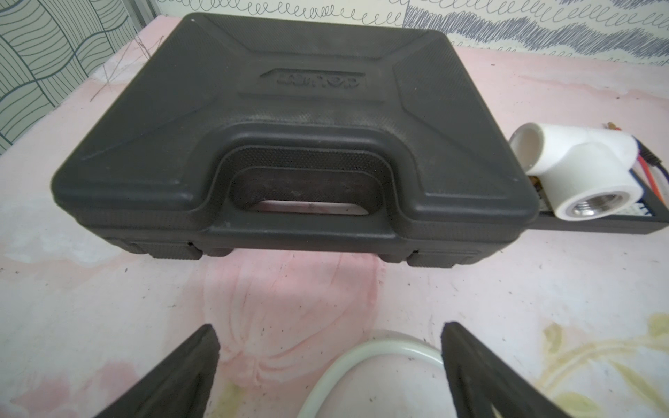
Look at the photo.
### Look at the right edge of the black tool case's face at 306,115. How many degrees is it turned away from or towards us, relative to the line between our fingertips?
3 degrees away

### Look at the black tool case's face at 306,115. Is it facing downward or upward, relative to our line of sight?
up

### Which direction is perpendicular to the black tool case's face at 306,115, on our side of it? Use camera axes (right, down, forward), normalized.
(0.06, -0.53, -0.85)

